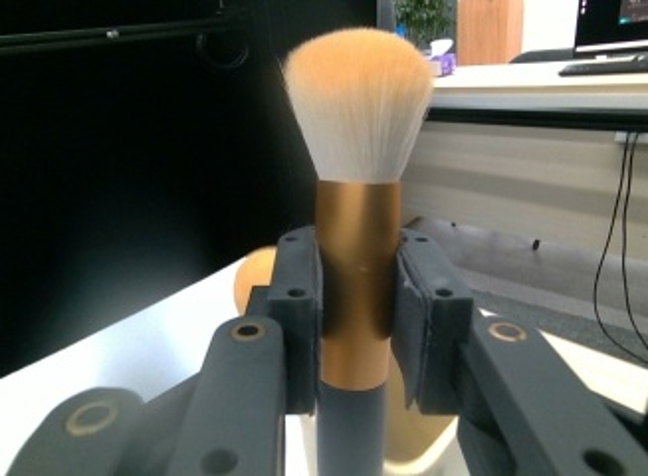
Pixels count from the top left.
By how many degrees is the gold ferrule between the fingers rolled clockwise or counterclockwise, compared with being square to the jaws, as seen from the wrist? 0 degrees
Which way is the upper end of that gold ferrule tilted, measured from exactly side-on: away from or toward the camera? toward
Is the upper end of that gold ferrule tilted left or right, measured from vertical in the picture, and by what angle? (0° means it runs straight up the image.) 2 degrees right
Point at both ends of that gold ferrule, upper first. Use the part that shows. x=362, y=181 and x=354, y=389
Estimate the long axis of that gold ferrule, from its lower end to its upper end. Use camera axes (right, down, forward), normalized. [0.01, -0.95, -0.30]
